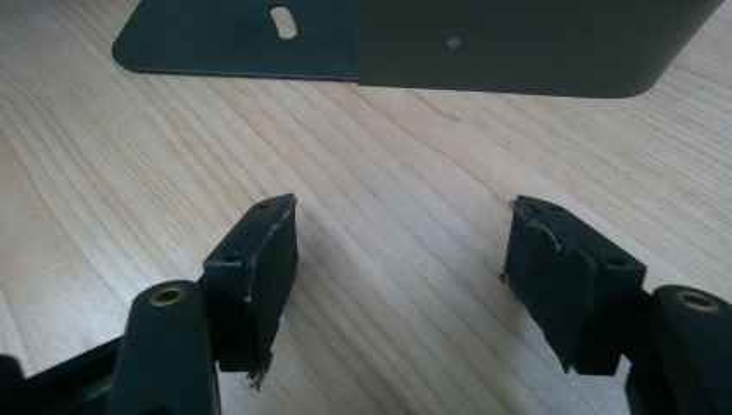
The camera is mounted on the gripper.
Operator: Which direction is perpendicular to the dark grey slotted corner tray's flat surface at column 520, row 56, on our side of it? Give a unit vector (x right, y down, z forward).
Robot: [-0.05, 0.86, -0.51]
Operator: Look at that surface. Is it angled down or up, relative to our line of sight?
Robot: Down
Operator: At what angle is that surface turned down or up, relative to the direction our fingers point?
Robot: Down by 41°
